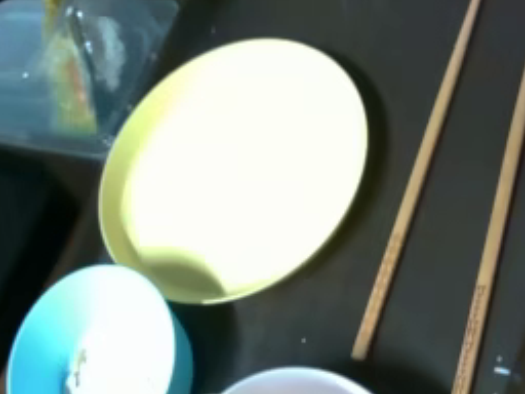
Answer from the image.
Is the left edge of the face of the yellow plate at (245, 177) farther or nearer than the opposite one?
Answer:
Farther
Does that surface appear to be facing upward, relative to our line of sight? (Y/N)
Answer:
Y
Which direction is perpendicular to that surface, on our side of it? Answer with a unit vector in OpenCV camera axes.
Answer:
x=-0.38, y=-0.43, z=-0.82
